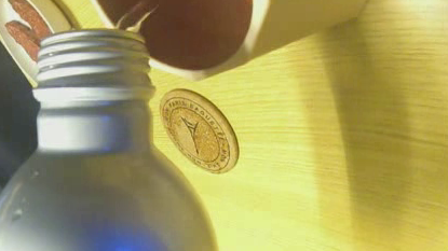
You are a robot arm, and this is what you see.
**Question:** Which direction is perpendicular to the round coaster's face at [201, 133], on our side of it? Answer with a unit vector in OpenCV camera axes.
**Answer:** (-0.63, 0.43, -0.64)

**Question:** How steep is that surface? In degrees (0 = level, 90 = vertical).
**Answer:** 1°

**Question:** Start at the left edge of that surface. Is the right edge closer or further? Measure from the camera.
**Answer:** Closer

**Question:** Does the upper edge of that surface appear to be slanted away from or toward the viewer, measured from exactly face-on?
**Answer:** Toward

